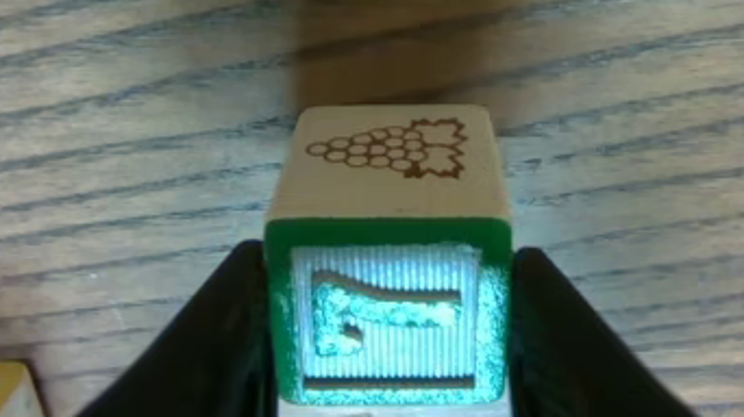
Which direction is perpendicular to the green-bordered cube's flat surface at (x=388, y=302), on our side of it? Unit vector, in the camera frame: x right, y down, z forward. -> [-0.04, 0.46, -0.89]
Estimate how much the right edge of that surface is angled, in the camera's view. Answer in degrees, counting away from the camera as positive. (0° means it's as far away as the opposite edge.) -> -1
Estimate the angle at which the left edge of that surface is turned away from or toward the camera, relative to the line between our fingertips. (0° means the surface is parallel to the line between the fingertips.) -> Toward by 1°.
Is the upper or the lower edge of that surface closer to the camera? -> Upper.
